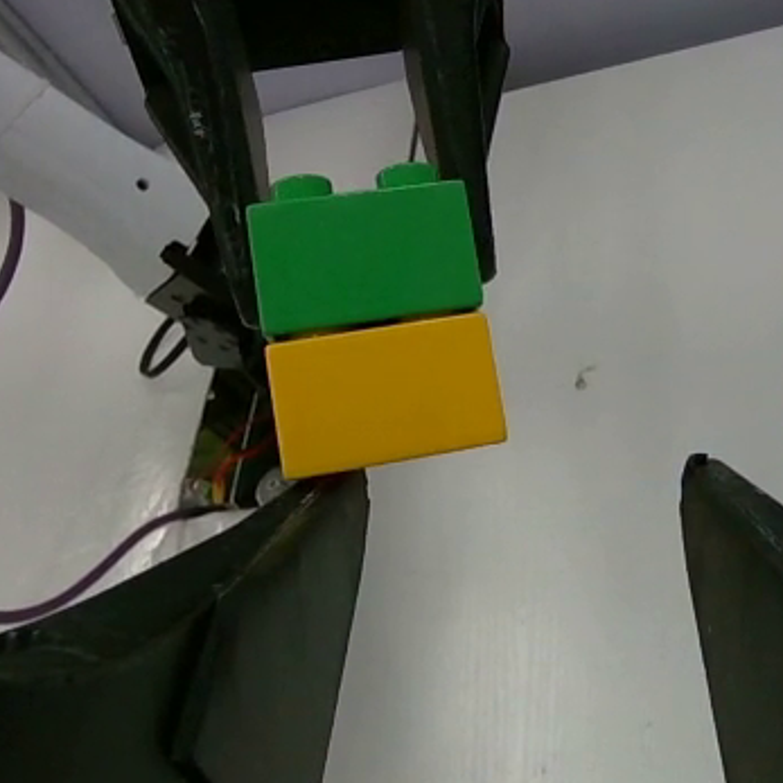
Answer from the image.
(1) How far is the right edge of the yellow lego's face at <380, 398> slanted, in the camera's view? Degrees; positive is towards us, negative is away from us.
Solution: 1
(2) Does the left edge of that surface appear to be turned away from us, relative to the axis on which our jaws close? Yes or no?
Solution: no
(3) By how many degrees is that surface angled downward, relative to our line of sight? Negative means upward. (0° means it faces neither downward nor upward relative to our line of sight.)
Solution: -3
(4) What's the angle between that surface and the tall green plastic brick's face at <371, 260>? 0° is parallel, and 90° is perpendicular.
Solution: 2 degrees
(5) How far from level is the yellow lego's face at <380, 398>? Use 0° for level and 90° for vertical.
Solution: 39 degrees
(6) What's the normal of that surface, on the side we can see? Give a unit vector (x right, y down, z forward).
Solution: [-0.01, -0.05, -1.00]
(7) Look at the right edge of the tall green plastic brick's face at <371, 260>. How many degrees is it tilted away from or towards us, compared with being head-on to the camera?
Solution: towards by 1 degree
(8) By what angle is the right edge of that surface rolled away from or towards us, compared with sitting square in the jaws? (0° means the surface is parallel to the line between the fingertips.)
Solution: away by 9 degrees
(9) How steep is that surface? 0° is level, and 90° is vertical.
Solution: 38 degrees
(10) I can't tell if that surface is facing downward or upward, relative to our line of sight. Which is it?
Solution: up
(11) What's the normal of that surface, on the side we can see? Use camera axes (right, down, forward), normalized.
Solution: [0.00, -0.08, -1.00]
